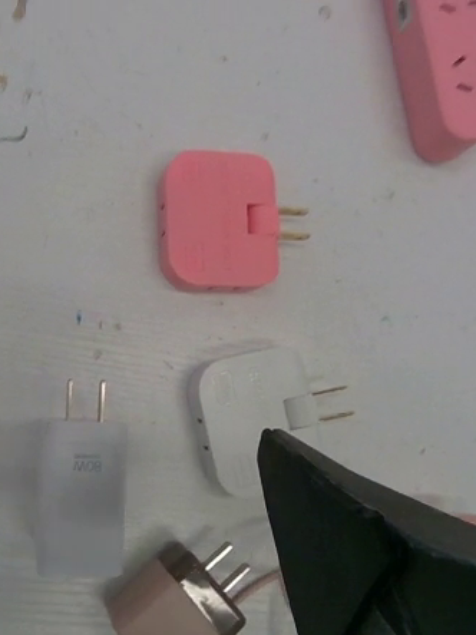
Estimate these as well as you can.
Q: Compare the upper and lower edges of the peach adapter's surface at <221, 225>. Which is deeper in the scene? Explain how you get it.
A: Normal (right, down, forward): [0.38, -0.14, -0.91]
Result: Upper
